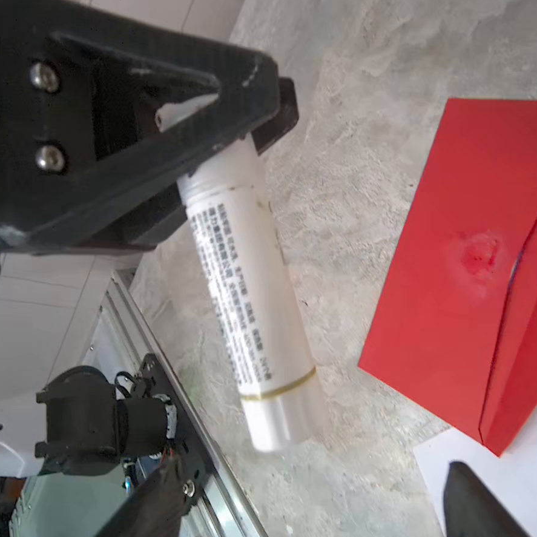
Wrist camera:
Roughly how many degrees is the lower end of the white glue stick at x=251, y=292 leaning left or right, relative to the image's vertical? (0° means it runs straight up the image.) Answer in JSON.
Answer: {"direction": "right", "degrees": 15}
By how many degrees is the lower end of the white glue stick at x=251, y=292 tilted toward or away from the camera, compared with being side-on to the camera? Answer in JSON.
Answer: {"direction": "away", "degrees": 2}
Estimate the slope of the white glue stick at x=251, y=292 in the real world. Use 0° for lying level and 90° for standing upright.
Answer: 22 degrees
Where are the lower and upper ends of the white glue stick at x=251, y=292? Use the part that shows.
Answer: x=291, y=446 and x=212, y=144
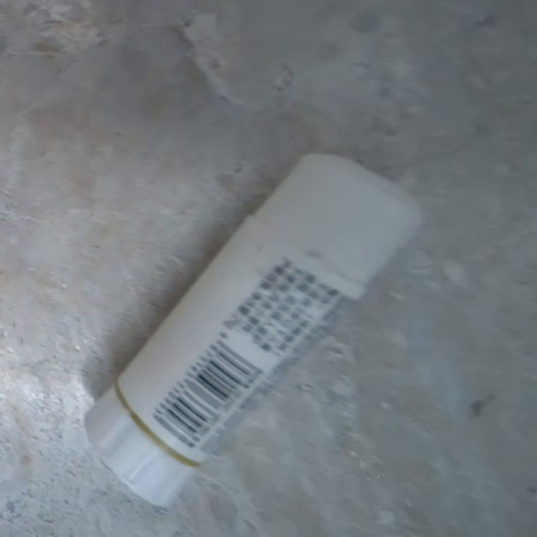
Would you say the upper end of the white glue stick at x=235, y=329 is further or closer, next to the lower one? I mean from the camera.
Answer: closer
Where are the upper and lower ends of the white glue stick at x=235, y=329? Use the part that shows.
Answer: x=376, y=174 and x=110, y=469
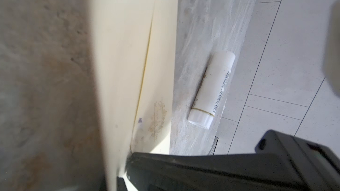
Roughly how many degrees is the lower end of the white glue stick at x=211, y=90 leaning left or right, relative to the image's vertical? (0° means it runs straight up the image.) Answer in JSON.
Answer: {"direction": "left", "degrees": 20}
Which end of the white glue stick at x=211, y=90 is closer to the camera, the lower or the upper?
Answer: lower
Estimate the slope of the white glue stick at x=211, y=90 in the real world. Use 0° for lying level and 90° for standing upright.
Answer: 0 degrees
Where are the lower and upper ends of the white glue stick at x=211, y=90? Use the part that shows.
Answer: x=198, y=126 and x=226, y=51
